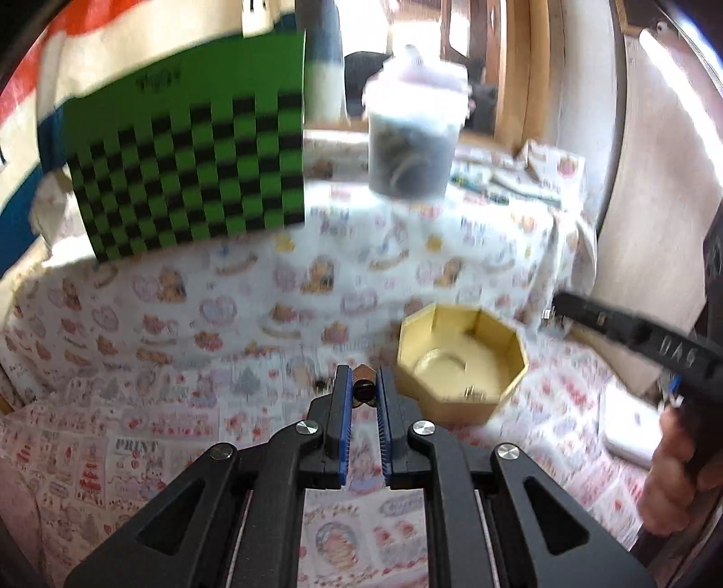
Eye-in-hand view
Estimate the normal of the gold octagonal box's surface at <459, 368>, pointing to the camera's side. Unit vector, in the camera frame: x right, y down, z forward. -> x=-0.02, y=-0.81, z=-0.58
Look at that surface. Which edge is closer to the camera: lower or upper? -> Lower
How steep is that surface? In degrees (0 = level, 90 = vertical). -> 4°
